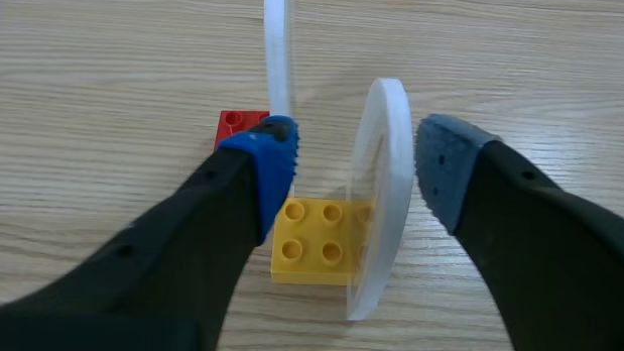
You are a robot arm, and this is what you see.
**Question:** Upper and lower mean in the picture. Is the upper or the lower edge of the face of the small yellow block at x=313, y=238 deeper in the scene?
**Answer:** upper

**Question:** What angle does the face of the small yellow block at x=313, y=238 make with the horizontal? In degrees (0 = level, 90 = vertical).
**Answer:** 4°

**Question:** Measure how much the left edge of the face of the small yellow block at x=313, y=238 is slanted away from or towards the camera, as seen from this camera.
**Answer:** towards by 4°

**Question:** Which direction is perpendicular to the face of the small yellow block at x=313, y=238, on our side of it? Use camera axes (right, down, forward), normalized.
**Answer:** [0.06, -0.37, -0.93]

